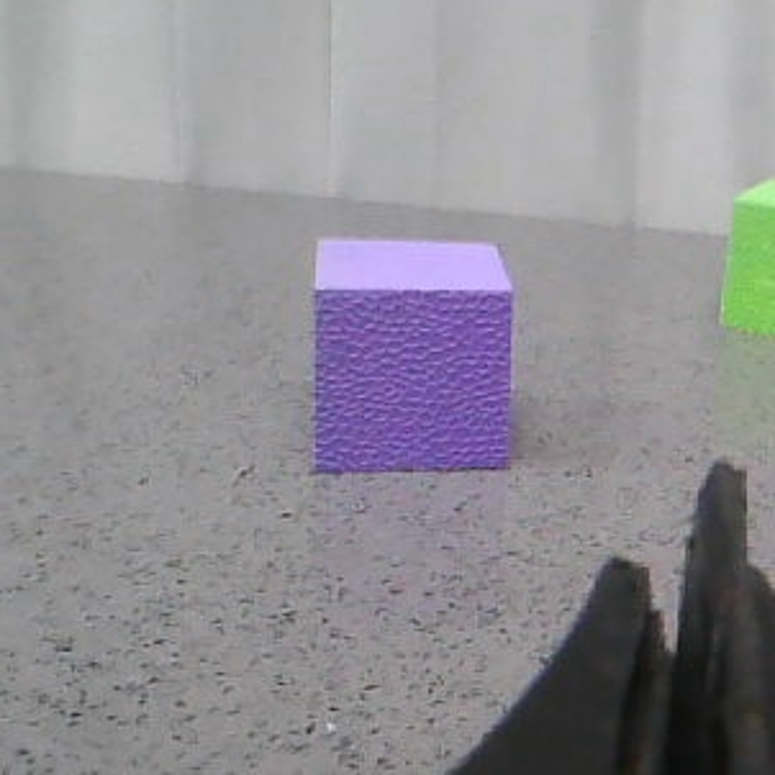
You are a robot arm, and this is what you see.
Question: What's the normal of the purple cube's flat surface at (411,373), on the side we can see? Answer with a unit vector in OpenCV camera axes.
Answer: x=0.04, y=0.35, z=-0.94

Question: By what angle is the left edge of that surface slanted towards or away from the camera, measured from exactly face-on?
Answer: 4 degrees towards

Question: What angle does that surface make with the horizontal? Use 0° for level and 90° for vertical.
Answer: 90 degrees

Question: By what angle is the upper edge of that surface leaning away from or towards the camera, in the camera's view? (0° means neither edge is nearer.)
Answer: 20 degrees towards

